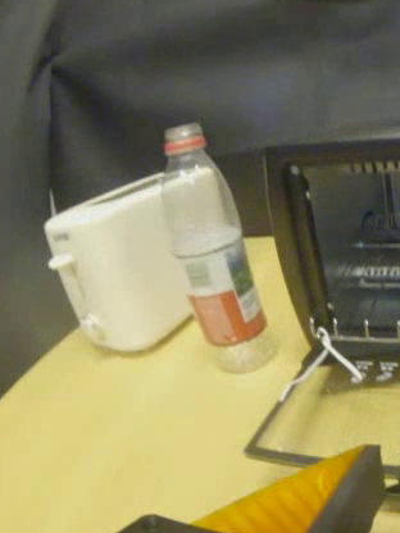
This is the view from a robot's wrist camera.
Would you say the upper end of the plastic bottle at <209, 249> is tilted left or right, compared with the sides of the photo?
left
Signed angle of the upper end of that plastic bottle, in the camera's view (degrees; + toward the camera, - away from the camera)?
16
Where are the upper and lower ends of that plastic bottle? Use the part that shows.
<183, 124> and <254, 369>
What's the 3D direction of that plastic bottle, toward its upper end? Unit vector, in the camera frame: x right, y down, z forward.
x=-0.29, y=-0.92, z=-0.28
